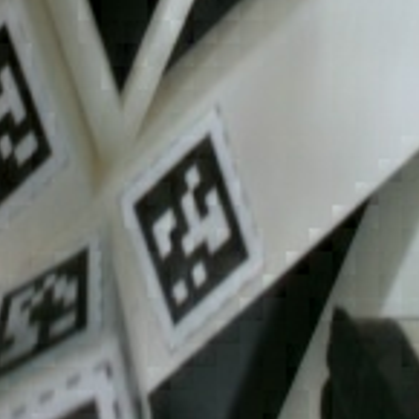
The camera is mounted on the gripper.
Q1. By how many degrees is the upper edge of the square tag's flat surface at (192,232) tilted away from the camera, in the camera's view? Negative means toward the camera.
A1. -21

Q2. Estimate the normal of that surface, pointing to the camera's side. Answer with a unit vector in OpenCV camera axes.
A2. (0.19, 0.33, -0.93)

